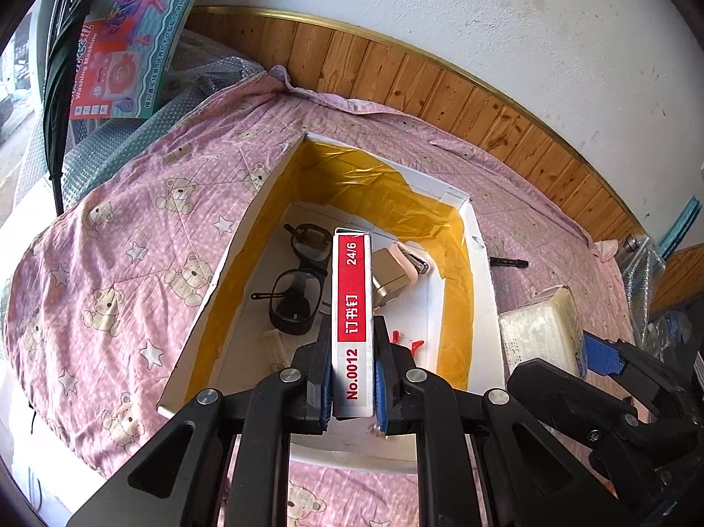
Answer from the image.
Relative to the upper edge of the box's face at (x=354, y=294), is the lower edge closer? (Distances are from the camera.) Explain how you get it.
Normal (right, down, forward): [0.02, -0.30, -0.95]
Result: yes
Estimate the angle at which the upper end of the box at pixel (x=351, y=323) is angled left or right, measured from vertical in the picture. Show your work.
Ends: upper (x=348, y=229); lower (x=354, y=417)
Result: left by 2 degrees
